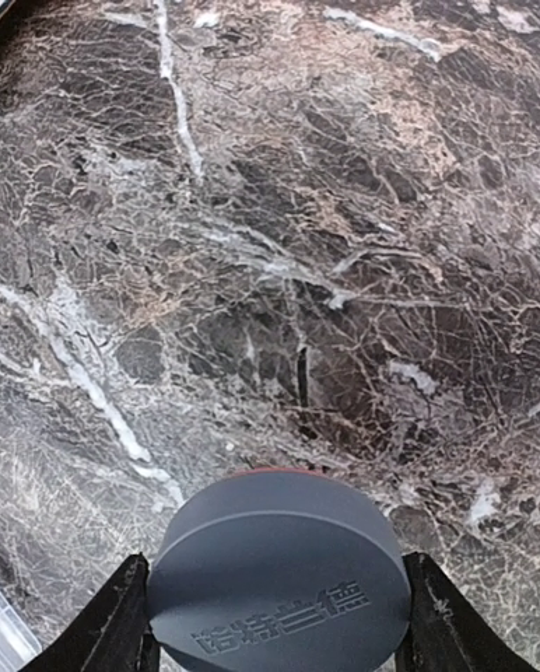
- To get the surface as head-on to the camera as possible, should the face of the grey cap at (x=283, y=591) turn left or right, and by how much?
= 0 degrees
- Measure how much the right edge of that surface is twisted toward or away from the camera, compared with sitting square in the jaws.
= Toward the camera by 1 degree
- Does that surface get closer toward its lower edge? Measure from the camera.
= Nope
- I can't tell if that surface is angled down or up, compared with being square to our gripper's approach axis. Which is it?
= Up
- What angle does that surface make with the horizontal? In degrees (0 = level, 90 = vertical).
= 9 degrees
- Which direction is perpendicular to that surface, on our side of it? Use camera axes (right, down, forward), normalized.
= (-0.03, 0.14, -0.99)
